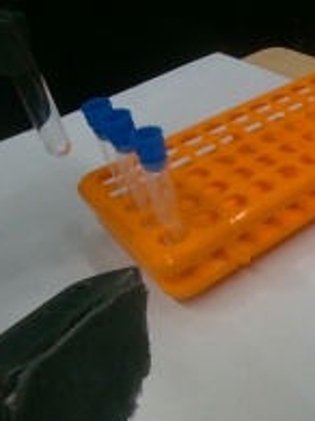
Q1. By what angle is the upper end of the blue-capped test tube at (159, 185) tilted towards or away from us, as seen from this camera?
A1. 35 degrees towards.

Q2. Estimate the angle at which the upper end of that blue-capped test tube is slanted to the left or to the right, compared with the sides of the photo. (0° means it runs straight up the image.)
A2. 15 degrees left.

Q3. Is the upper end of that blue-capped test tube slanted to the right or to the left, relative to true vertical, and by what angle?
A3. 4 degrees right.

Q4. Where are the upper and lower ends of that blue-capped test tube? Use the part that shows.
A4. (144, 126) and (175, 241)

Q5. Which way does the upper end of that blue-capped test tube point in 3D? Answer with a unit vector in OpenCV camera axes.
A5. [-0.20, -0.77, -0.61]

